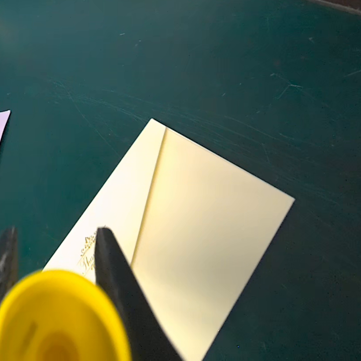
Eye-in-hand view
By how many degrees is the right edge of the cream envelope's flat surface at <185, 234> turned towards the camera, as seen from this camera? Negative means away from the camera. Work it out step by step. Normal (right, down, forward): (-0.14, -0.37, -0.92)
Result: 8
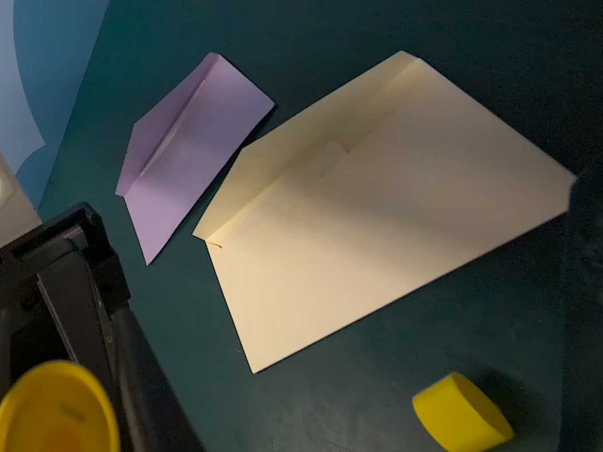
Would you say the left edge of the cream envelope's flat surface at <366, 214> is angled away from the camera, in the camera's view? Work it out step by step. Normal (right, down, forward): (-0.56, -0.20, -0.80)
Result: yep
